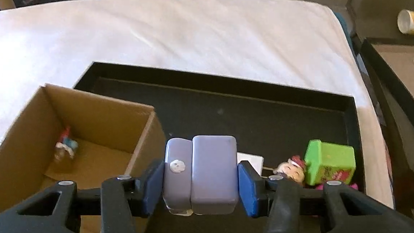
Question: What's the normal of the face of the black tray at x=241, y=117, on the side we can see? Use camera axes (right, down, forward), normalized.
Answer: (-0.03, -0.60, -0.80)

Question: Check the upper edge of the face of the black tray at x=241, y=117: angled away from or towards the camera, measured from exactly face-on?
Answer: Away.

